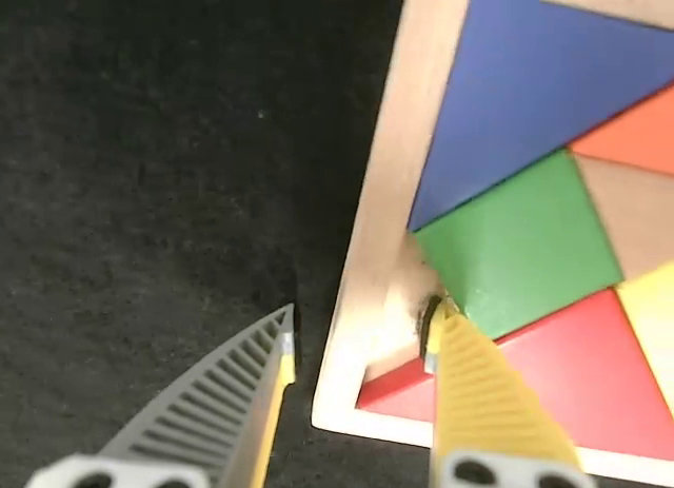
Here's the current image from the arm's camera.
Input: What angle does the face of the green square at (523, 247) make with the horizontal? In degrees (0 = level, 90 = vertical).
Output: 2 degrees
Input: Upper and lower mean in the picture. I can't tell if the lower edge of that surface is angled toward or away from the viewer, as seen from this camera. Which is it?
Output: away
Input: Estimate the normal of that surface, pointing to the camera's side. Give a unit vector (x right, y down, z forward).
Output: [-0.02, 0.41, -0.91]
